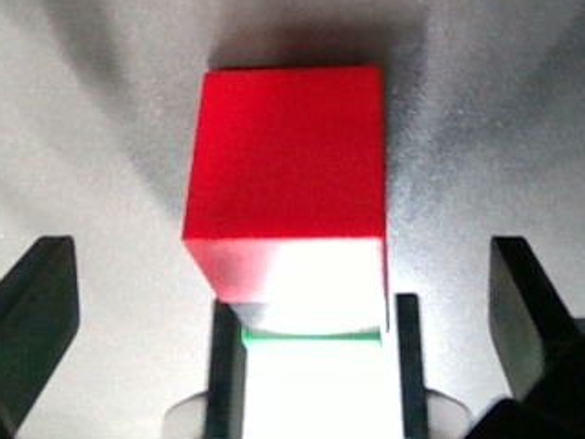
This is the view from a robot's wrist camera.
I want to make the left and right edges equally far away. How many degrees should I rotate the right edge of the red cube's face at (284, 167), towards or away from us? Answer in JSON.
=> {"turn": "away", "degrees": 7}
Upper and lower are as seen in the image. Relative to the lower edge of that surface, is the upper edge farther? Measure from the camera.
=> Yes
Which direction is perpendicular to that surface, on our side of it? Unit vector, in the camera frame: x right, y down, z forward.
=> [-0.10, -0.41, -0.90]
